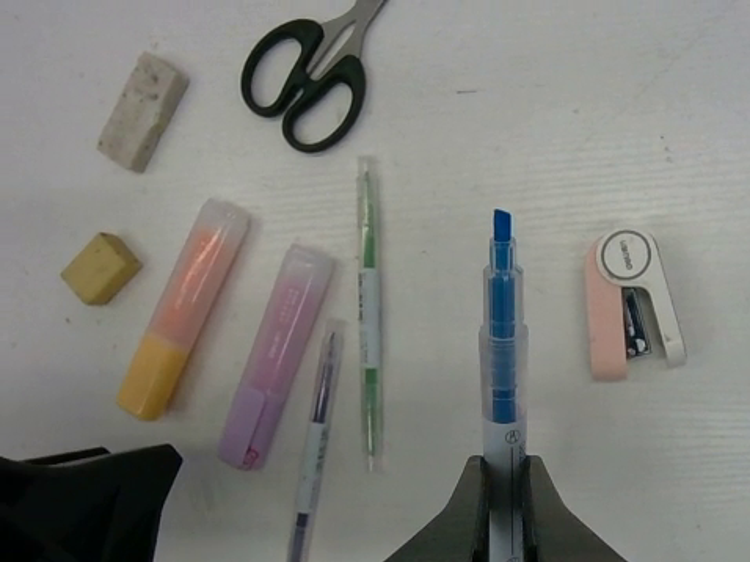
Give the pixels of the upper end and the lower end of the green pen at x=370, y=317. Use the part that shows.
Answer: x=366, y=157 and x=374, y=469
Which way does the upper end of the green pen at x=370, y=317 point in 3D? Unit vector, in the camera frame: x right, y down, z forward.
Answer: (-0.01, -1.00, 0.04)
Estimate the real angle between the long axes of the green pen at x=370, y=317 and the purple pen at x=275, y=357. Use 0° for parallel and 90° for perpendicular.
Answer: 22 degrees.
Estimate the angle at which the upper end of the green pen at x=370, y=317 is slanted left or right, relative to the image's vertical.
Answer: Left by 1 degree.
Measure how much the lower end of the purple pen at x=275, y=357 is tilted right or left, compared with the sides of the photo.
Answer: Left by 20 degrees.
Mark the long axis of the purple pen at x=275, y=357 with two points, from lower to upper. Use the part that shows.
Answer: x=236, y=467 and x=314, y=250
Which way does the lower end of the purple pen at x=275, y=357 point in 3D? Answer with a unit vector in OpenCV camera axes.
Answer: (-0.36, 0.93, 0.03)
